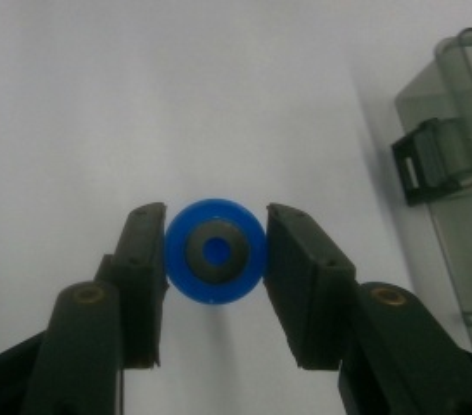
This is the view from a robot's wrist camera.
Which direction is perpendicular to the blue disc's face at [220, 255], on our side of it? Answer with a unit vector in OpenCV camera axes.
[0.07, 0.02, -1.00]
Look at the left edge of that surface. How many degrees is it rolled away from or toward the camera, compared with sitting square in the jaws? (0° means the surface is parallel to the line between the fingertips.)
4 deg away
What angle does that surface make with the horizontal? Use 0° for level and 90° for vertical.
17 deg
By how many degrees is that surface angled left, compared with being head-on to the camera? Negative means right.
-2
